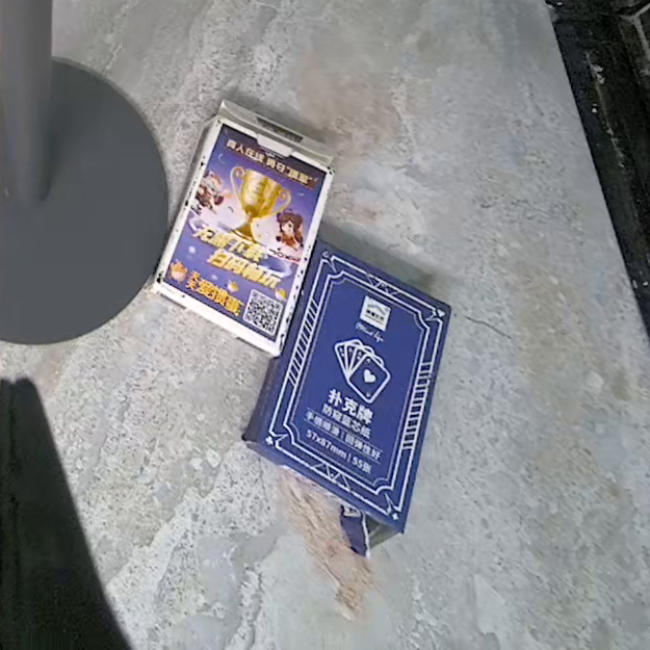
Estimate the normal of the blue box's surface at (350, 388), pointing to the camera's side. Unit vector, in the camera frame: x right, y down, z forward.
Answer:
[0.39, -0.17, -0.91]
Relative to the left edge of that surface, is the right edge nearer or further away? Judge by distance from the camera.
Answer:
further away
